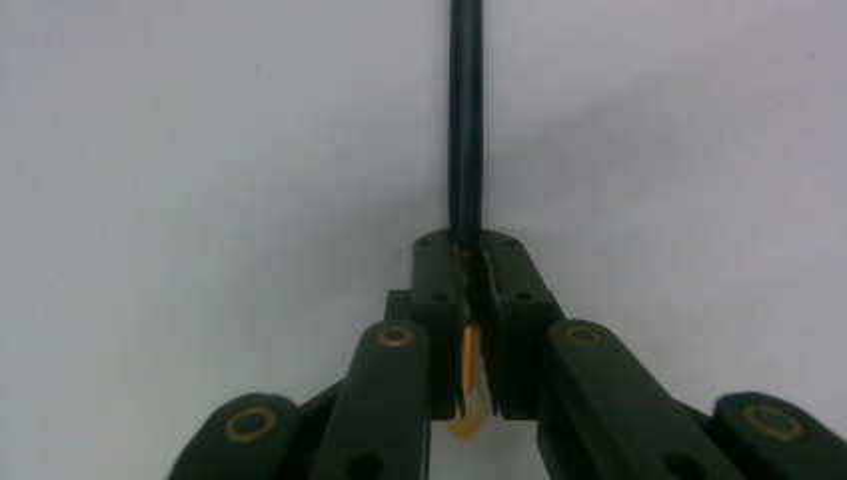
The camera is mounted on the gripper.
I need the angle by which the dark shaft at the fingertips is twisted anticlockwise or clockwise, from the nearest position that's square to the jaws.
0 deg
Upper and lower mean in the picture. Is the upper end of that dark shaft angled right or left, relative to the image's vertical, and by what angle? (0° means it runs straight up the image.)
1 deg right
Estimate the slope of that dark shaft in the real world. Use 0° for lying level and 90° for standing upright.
1 deg
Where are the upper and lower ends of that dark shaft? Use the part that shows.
(468, 0) and (464, 248)
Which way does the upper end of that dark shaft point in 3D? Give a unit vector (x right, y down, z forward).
[0.00, -0.99, -0.17]
